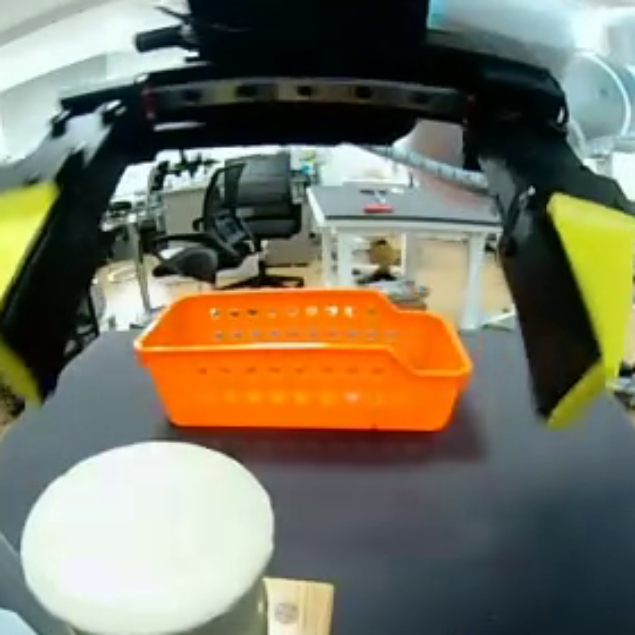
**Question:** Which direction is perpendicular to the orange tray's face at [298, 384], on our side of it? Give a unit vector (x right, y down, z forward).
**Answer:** x=-0.05, y=0.50, z=-0.86

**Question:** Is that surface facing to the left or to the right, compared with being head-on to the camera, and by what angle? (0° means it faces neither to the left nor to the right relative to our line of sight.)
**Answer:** 6 degrees to the left

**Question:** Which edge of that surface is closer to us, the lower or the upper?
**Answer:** the upper edge

